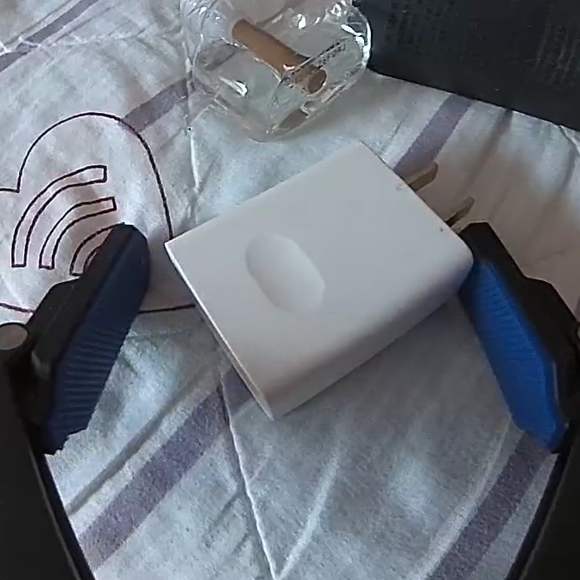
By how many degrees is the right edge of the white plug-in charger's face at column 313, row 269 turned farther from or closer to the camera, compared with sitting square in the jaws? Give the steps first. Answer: Normal (right, down, forward): (0.00, -0.35, -0.94)
Line between the fingertips: (1.00, 0.00, 0.00)
Result: 0 deg
